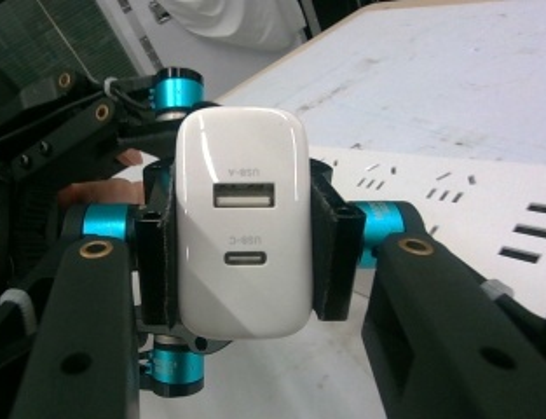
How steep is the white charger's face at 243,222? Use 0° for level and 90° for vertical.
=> 58 degrees
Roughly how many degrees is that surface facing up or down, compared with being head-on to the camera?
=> up by 1 degree
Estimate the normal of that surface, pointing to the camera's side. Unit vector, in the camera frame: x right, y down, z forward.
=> x=0.19, y=-0.05, z=-0.98
